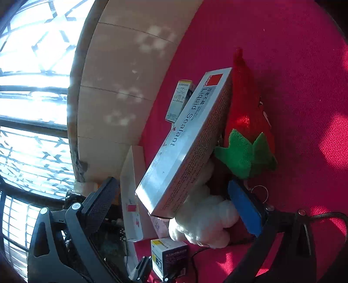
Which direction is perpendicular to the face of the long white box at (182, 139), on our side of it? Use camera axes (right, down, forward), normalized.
x=-0.69, y=-0.47, z=-0.54
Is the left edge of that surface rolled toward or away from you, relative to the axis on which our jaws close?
Away.
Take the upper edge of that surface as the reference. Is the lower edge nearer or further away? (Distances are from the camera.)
Nearer.
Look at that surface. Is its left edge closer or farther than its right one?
Farther.
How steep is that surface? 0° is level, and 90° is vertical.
22 deg.
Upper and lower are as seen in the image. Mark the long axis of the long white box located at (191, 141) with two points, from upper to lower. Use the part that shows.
(226, 66) and (151, 214)
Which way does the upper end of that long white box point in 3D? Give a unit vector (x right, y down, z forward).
x=0.47, y=-0.88, z=0.12
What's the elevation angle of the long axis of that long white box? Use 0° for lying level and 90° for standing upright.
20 deg.
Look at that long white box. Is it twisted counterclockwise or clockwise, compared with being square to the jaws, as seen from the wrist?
CW.
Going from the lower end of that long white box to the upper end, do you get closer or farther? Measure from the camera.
Farther.
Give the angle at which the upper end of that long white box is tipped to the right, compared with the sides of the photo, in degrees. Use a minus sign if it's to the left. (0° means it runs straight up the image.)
27
